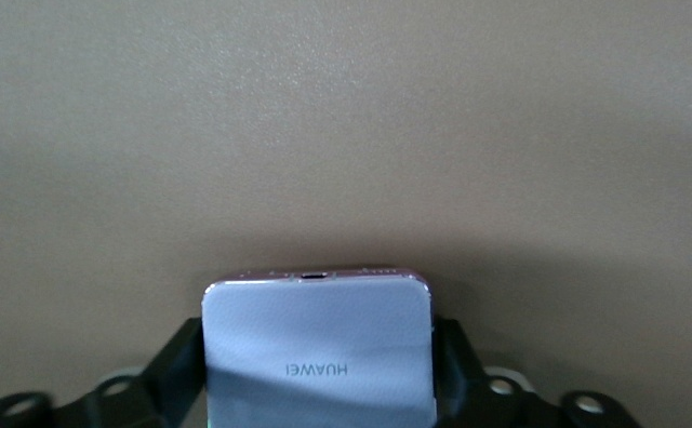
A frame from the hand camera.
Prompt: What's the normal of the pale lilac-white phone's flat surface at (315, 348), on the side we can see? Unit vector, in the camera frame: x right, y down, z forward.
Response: (-0.03, 0.05, -1.00)

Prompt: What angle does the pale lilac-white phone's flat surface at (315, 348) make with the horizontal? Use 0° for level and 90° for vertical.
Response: 4 degrees

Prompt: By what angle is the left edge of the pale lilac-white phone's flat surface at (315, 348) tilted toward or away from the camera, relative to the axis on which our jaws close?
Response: away by 1 degree

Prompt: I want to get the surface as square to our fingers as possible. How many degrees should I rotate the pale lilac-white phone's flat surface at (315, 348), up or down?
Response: turn it down by 8 degrees

